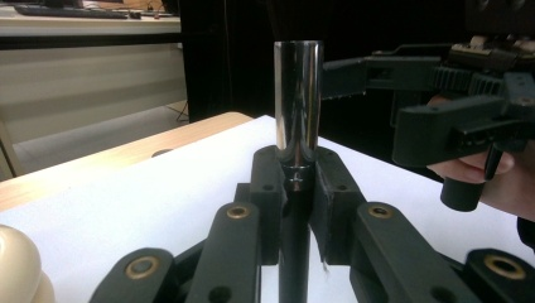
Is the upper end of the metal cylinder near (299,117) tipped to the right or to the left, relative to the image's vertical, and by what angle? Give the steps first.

Ends: upper (301,41); lower (297,190)
Result: right by 1°

